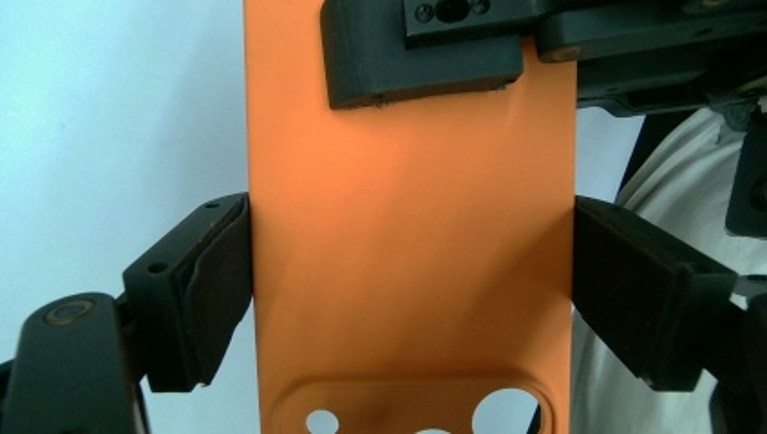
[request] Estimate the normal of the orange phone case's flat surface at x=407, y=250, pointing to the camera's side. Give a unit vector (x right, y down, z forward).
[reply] [0.02, 0.06, -1.00]
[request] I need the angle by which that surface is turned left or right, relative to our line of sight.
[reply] Right by 5 degrees
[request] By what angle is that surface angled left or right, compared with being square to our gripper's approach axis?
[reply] Right by 1 degree
